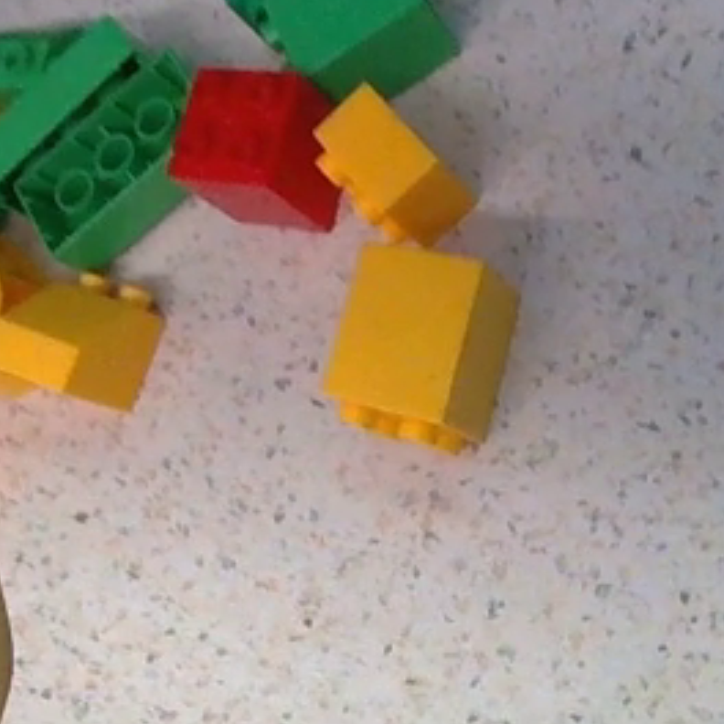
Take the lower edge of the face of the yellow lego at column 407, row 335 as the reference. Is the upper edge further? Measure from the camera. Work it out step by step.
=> Normal (right, down, forward): [-0.39, -0.20, -0.90]
Result: yep
